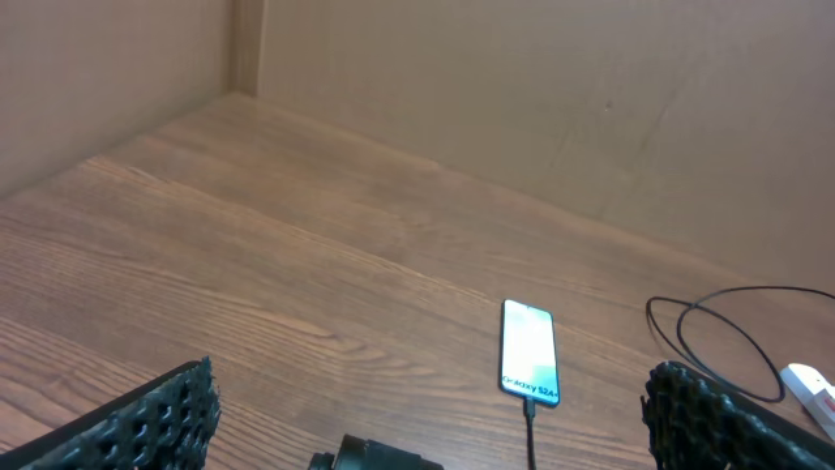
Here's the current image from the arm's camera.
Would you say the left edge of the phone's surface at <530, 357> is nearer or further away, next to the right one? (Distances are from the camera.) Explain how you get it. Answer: Normal (right, down, forward): x=0.24, y=-0.77, z=-0.58
Result: nearer
